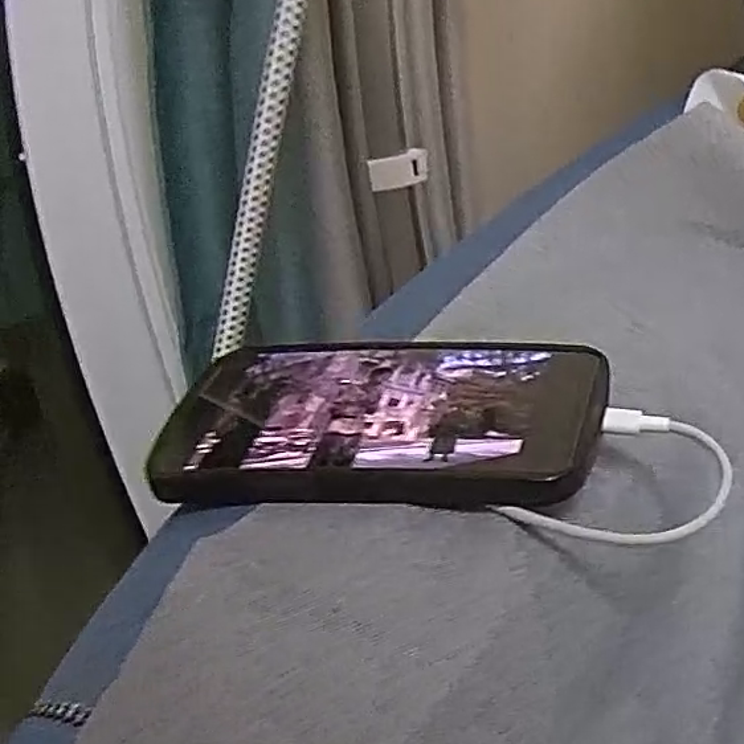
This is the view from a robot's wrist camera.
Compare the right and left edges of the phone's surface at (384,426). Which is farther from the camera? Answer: the left edge
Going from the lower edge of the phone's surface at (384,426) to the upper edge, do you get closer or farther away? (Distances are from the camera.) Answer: farther away
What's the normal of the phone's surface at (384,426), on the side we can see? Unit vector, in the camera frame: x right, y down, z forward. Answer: x=-0.15, y=-0.83, z=-0.53
